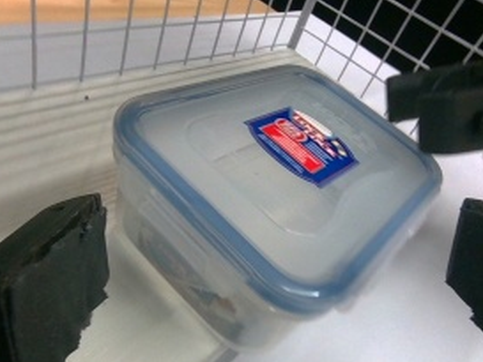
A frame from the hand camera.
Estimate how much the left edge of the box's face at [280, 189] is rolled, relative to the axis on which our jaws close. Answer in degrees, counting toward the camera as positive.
17

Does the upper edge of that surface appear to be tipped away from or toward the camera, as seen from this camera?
away from the camera

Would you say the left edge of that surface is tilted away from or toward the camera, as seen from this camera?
toward the camera

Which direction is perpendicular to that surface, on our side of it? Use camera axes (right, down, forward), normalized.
[0.29, -0.68, -0.67]

